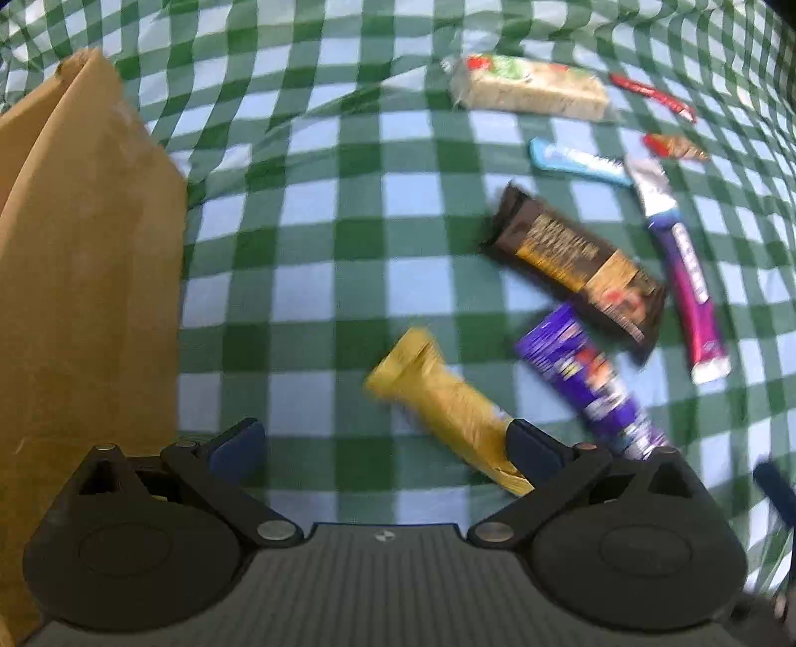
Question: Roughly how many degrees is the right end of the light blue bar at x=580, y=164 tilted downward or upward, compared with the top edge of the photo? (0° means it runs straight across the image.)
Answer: 14 degrees downward.

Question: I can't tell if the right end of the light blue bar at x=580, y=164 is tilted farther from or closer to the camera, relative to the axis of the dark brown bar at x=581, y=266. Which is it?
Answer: Farther from the camera.

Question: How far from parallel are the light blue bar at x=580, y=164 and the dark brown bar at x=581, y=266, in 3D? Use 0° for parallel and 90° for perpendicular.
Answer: 32 degrees.

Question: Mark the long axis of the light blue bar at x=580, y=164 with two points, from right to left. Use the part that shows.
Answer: x=633, y=179 and x=526, y=152

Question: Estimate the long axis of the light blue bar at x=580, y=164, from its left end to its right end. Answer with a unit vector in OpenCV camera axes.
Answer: [0.99, 0.10, -0.03]

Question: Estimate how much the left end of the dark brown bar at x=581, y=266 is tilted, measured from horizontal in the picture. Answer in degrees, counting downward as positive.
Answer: -37

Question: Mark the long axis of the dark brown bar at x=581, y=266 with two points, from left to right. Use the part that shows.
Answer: x=493, y=206 and x=663, y=334

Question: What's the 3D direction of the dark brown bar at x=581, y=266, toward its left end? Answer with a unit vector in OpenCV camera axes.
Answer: [-0.79, -0.57, 0.21]

